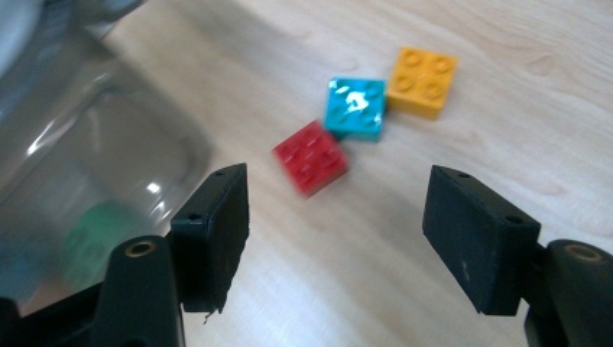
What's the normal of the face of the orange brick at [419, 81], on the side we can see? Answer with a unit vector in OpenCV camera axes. [-0.20, -0.19, -0.96]
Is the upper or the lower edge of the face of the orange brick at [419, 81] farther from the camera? The upper edge.
